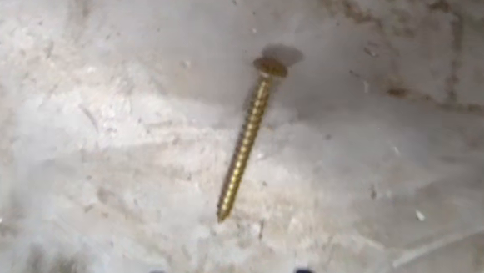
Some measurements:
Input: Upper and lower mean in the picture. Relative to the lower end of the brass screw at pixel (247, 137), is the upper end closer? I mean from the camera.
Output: yep
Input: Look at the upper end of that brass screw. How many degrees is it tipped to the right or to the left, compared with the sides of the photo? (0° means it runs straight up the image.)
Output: 18 degrees right
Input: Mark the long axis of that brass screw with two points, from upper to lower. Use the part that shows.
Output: (273, 58) and (219, 221)
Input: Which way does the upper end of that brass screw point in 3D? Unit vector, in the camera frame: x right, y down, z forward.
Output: x=0.30, y=-0.82, z=-0.49
